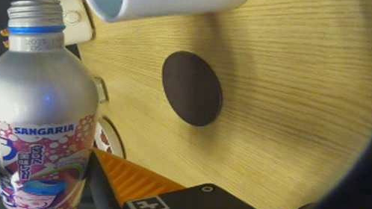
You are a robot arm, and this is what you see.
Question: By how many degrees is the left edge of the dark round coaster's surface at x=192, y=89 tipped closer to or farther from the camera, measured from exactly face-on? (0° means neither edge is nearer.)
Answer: 55° farther.

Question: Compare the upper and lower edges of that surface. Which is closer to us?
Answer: Upper.

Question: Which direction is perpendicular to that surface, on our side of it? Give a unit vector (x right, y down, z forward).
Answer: (-0.81, 0.28, -0.51)

